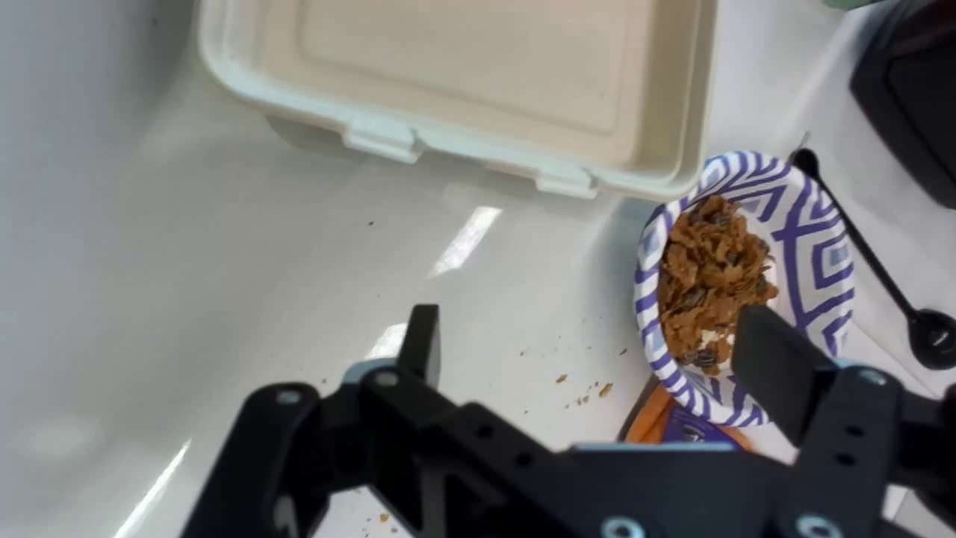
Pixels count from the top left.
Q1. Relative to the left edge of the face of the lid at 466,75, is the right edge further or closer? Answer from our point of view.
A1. Further

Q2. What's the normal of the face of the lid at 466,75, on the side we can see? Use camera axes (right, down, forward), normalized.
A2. [0.33, 0.04, -0.94]

